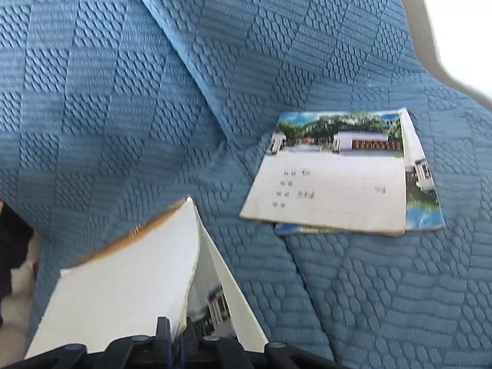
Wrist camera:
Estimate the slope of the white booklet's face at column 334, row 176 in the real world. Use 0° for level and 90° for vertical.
1 degree
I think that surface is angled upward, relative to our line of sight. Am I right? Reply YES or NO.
YES
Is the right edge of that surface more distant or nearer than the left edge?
Nearer
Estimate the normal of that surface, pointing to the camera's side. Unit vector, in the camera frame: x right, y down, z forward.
(-0.34, -0.68, -0.65)
